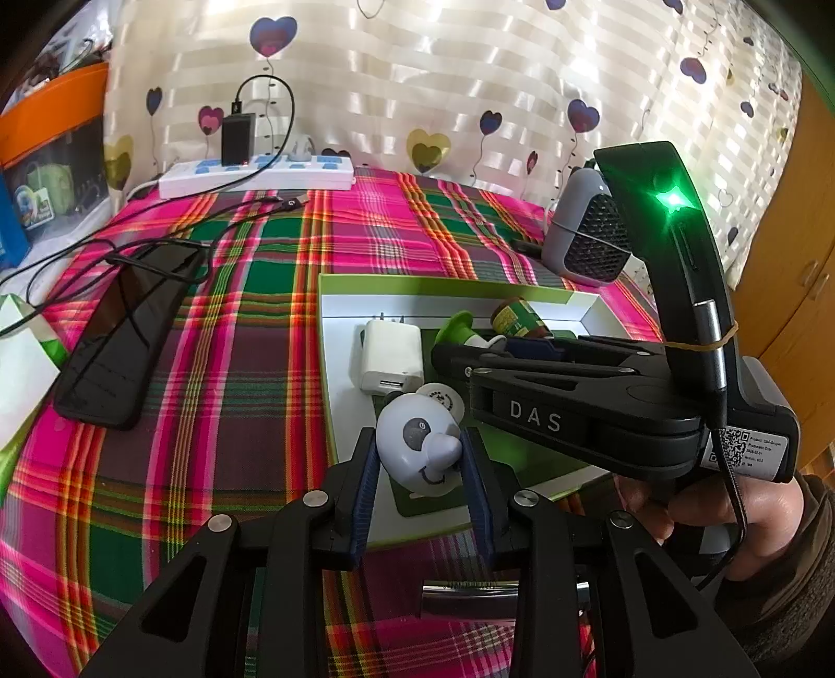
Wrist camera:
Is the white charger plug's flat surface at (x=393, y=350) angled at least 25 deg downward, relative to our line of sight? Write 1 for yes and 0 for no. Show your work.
Normal (right, down, forward): x=0.26, y=-0.68, z=-0.69
Result: 0
